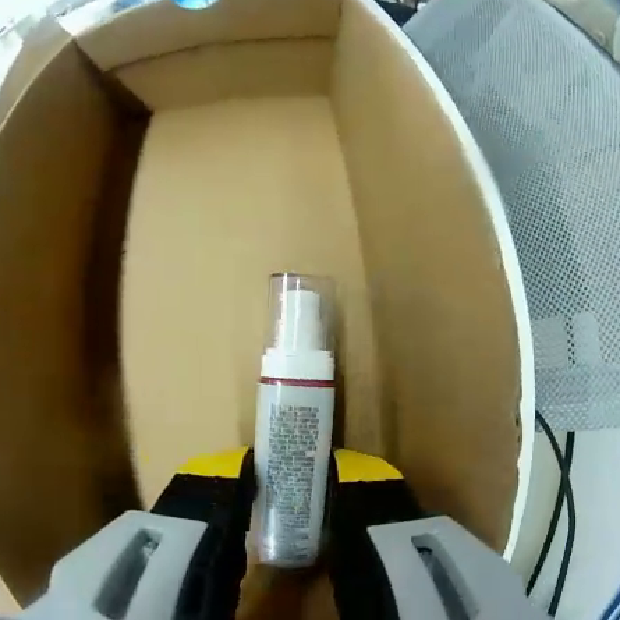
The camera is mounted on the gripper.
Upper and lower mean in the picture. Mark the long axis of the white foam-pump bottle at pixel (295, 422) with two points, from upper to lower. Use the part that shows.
(303, 274) and (285, 567)
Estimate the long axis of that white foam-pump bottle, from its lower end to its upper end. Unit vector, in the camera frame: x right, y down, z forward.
x=0.04, y=-0.96, z=0.26
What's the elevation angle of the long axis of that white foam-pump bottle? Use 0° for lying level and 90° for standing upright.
5 deg
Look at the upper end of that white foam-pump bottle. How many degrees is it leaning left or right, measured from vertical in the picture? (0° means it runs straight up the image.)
4 deg right
